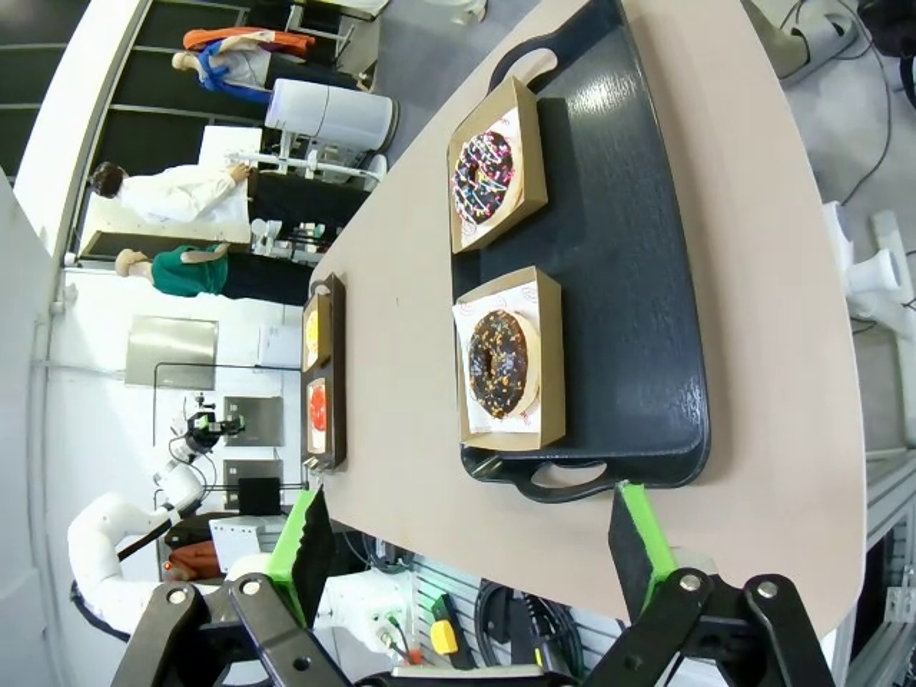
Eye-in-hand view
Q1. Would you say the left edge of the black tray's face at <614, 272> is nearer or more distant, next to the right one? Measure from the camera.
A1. more distant

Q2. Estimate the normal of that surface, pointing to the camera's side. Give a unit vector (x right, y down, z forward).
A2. x=-0.87, y=-0.06, z=-0.50

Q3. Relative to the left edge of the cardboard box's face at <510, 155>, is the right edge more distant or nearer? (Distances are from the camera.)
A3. nearer

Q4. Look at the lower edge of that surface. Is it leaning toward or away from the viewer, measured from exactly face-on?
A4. toward the viewer

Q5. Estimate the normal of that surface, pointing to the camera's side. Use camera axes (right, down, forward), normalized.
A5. x=-0.82, y=-0.08, z=-0.57

